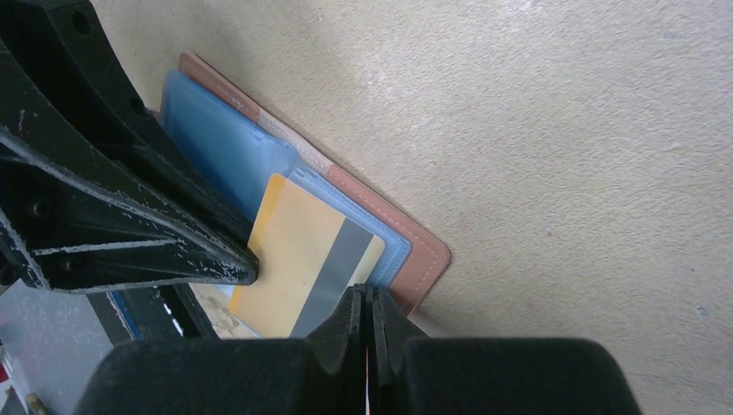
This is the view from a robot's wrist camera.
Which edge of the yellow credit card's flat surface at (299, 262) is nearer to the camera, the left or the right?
right
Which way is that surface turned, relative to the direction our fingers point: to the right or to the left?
left
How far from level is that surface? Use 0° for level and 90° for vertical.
7°
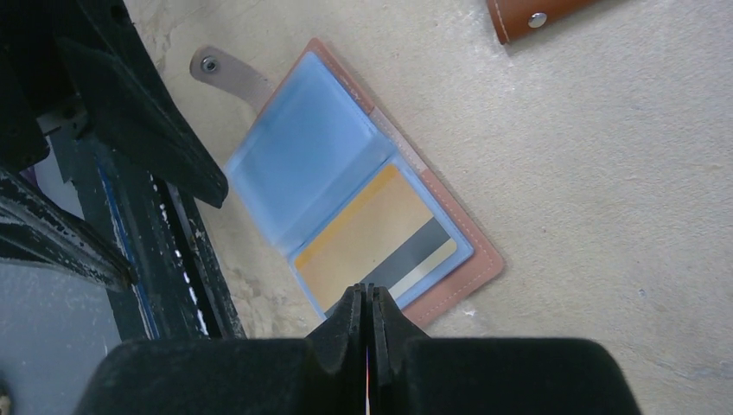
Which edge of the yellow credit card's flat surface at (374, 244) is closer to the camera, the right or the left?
right
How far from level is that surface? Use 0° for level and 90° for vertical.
0°
